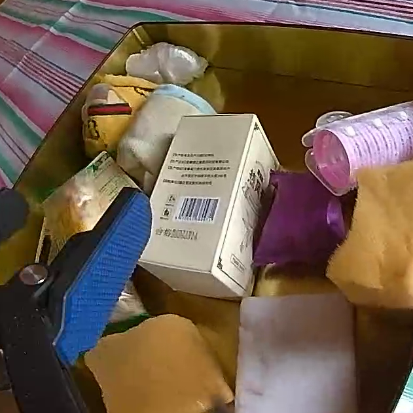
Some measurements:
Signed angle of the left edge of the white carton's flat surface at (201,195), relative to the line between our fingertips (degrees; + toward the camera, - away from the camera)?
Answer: -14
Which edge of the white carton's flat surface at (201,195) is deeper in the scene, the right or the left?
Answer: Left.
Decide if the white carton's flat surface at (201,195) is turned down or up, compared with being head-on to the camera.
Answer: Up.
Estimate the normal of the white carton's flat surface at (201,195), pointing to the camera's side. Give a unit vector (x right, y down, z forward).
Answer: (-0.39, -0.45, -0.80)
